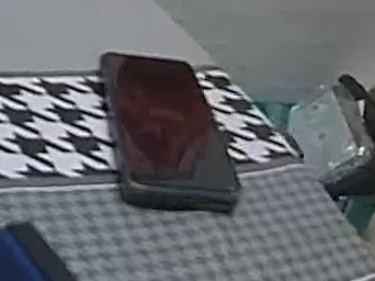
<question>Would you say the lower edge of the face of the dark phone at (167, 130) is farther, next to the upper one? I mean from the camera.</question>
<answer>No</answer>
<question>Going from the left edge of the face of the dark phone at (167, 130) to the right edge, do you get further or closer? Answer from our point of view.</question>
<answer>Further</answer>
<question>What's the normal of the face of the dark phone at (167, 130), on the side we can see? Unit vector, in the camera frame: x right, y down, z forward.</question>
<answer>[0.27, -0.82, -0.50]</answer>
